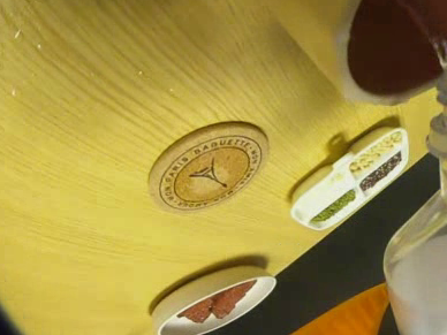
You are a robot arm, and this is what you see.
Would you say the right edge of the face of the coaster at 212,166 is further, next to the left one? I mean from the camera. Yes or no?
yes
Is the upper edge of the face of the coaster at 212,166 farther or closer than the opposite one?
closer
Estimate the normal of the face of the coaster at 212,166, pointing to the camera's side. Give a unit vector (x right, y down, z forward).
[0.49, 0.65, -0.58]
